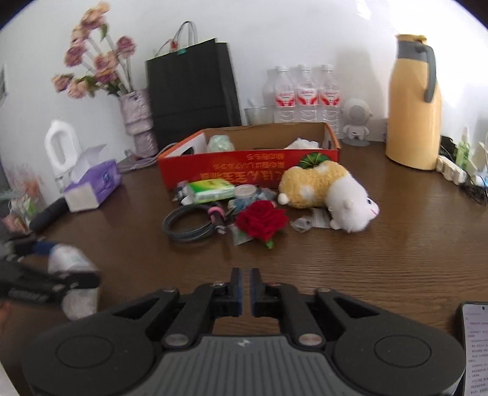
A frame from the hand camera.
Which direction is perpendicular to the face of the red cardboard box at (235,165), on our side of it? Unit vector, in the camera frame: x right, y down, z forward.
(-0.25, 0.52, -0.82)

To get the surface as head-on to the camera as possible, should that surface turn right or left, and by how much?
Turn it 18 degrees right.

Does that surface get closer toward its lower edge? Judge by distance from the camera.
No.

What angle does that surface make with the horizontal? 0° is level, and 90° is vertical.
88 degrees.

